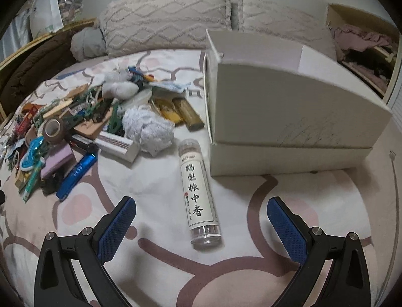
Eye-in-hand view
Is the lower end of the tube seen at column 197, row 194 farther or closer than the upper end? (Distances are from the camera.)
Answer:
closer
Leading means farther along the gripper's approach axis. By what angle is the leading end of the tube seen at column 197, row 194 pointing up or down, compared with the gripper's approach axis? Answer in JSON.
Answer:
{"direction": "up", "degrees": 34}
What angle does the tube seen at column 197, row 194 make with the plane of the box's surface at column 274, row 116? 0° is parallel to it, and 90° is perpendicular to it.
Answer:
79 degrees
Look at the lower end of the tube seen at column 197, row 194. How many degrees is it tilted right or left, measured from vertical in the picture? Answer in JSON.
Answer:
{"direction": "right", "degrees": 11}
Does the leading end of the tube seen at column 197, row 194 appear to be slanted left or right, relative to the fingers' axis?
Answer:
left
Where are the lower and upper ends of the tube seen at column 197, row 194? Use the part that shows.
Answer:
column 208, row 248 and column 188, row 138
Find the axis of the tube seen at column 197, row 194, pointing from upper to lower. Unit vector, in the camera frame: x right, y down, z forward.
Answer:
[0.17, 0.74, -0.65]
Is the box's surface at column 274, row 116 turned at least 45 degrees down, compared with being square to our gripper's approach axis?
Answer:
nope
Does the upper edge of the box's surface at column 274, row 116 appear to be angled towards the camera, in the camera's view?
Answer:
yep
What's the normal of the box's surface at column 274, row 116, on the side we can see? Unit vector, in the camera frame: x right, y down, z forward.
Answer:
[-0.03, 0.74, -0.67]
